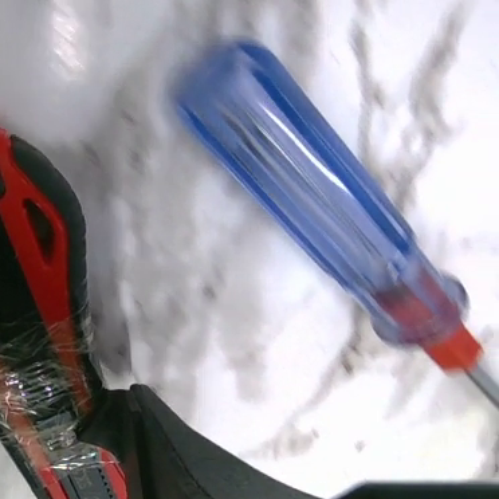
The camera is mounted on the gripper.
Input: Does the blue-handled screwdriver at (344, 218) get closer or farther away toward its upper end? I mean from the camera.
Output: Closer.
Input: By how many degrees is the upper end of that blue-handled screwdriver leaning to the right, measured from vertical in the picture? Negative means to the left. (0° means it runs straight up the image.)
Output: -39
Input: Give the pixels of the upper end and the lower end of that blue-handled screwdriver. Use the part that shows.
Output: (206, 50) and (496, 406)
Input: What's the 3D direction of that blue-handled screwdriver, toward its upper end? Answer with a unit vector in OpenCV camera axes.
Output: (-0.58, -0.62, -0.53)
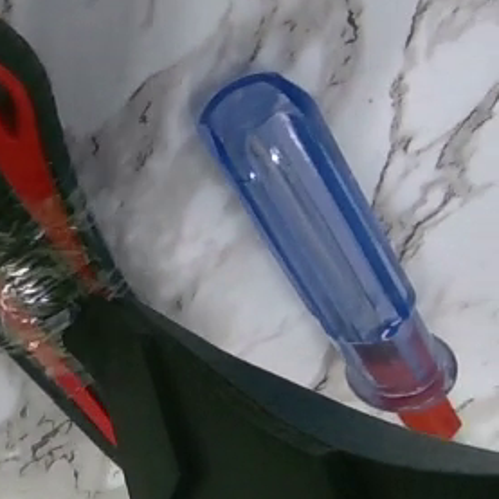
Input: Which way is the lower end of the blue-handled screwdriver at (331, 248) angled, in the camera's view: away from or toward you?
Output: Away.
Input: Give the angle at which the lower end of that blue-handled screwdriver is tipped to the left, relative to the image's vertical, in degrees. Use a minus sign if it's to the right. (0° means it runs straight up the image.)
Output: -29
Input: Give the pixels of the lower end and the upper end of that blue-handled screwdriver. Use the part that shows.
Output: (437, 442) and (238, 78)
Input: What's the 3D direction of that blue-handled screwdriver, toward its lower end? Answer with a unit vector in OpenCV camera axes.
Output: (0.38, 0.67, 0.64)
